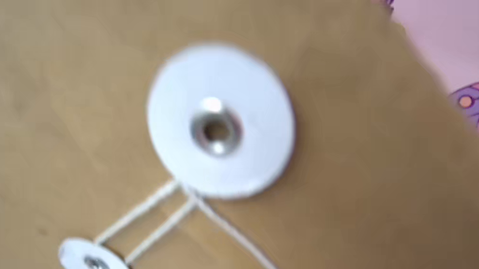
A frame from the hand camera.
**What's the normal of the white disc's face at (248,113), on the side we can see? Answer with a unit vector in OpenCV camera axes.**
(-0.16, 0.34, -0.93)

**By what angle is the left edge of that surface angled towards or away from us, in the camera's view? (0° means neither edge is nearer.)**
9° away

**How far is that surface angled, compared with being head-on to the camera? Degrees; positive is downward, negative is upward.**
17

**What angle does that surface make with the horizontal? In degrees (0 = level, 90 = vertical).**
80°

